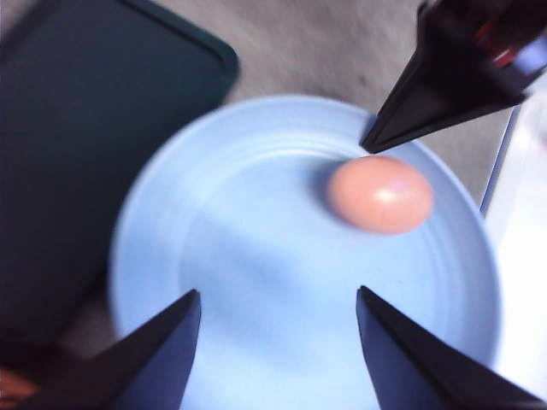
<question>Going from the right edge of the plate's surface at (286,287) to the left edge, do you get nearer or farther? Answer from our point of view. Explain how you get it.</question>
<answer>Normal (right, down, forward): [0.13, -0.33, -0.93]
Result: nearer</answer>
